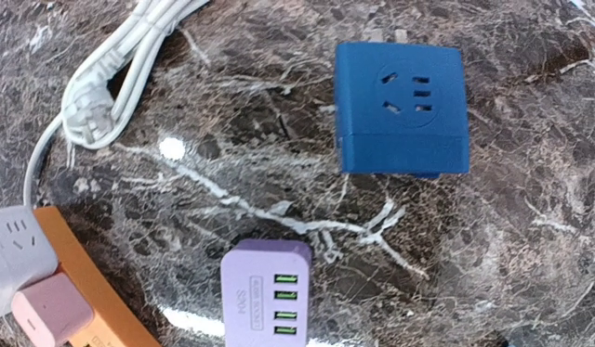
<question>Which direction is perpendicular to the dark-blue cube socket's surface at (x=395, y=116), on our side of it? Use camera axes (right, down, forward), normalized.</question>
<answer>(-0.09, -0.02, -1.00)</answer>
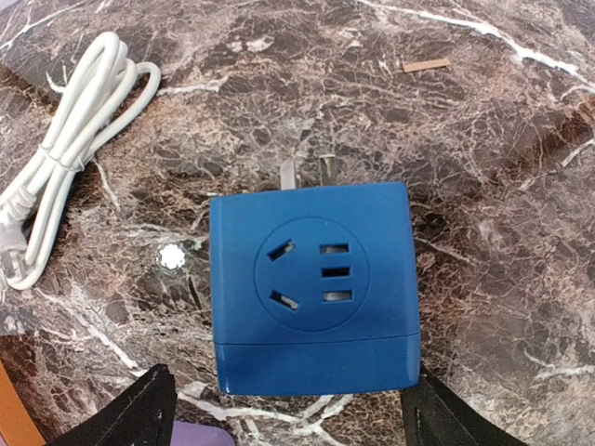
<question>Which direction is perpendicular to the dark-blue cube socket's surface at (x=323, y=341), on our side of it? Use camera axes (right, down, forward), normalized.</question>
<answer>(-0.11, -0.19, -0.98)</answer>
